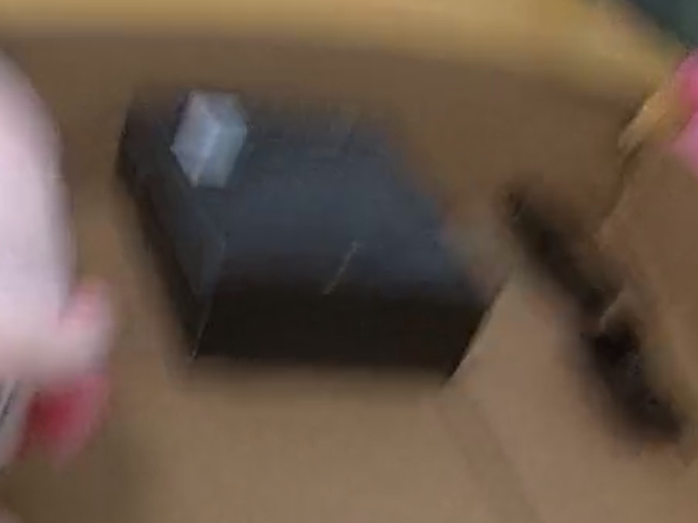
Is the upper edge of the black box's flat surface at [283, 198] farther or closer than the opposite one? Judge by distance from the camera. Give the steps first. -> Normal (right, down, forward): (0.33, -0.76, -0.56)
Result: Farther.
